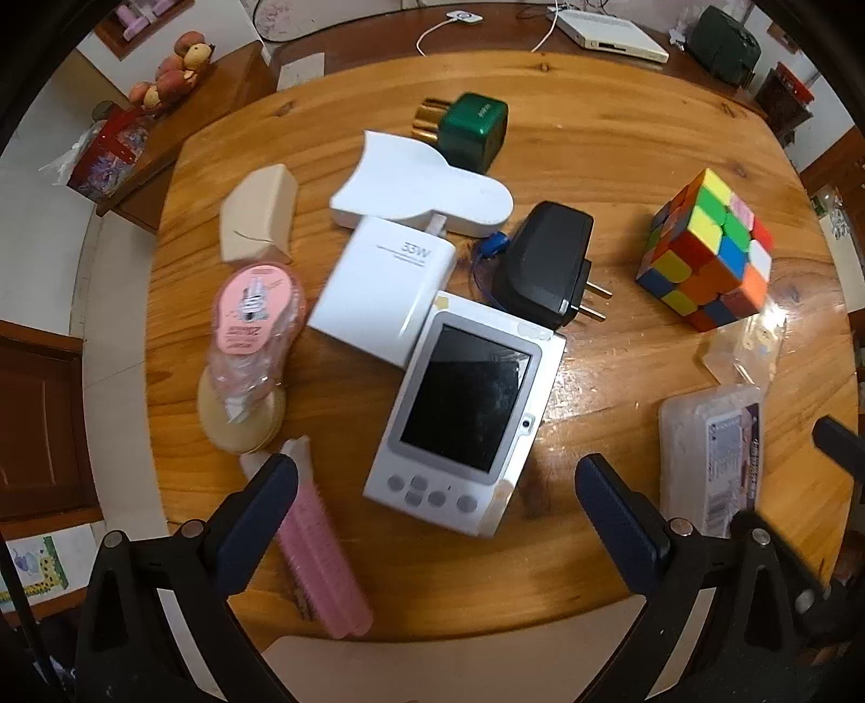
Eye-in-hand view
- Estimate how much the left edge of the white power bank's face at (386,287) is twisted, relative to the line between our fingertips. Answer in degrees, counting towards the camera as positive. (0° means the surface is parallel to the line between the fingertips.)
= -3
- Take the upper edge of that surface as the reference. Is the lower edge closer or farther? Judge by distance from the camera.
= closer
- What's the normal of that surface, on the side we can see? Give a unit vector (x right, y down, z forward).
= (-0.04, -0.14, -0.99)
